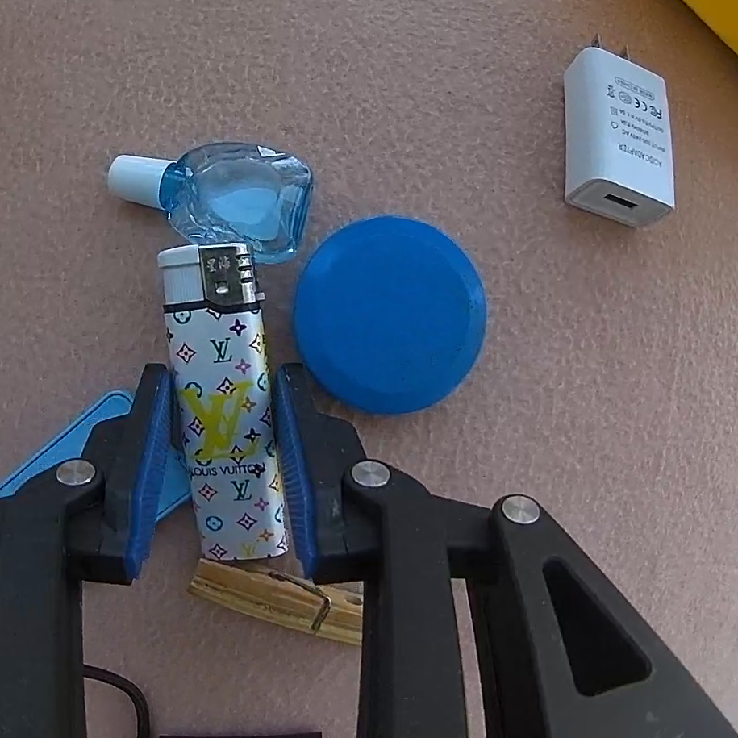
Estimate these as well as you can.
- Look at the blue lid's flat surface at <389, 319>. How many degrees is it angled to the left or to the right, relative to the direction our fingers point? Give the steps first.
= Normal (right, down, forward): (0.16, 0.02, -0.99)
Fingers: (-0.27, -0.47, 0.84)
Result: left by 9°
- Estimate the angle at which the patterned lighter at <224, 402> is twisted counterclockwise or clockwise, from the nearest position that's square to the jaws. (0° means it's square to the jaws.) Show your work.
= Ends: upper <206, 243>; lower <244, 560>
Axis, lower to upper (right, down, forward): (-0.09, -0.98, -0.20)
Fingers: (-0.27, -0.47, 0.84)
Result: CCW by 7°
